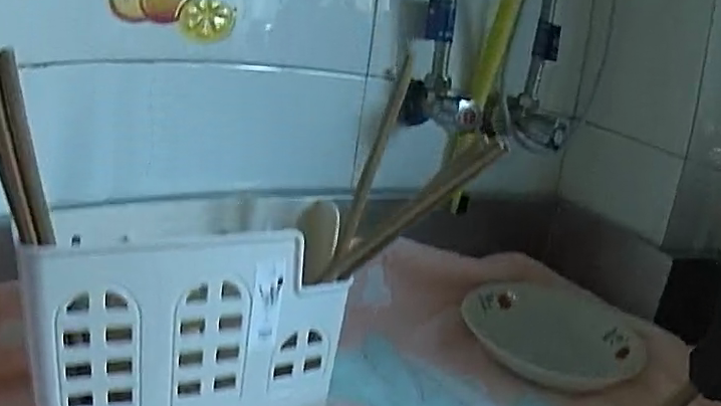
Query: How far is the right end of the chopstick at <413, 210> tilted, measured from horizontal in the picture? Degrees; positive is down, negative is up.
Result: -39
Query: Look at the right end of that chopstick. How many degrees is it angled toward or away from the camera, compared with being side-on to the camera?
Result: 6 deg toward the camera
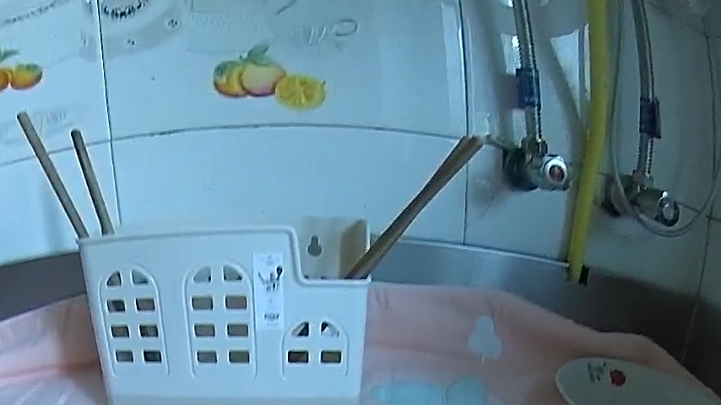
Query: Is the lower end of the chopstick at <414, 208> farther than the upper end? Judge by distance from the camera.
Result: yes
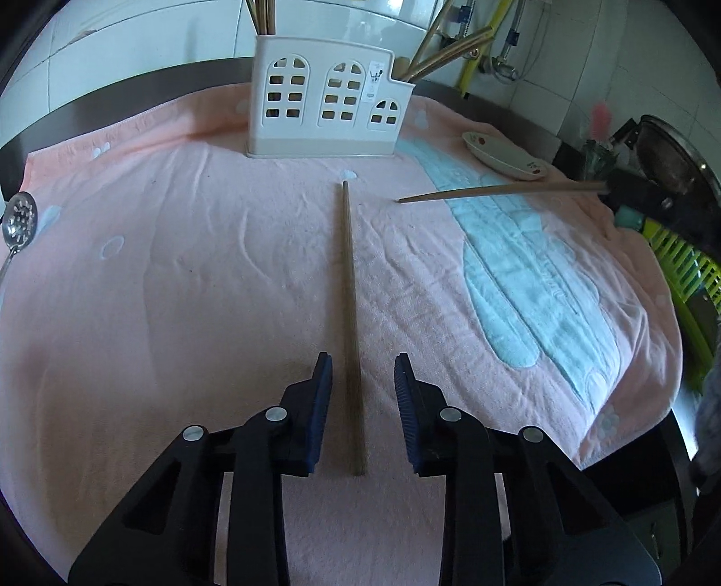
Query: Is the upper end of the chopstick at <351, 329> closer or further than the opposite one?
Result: further
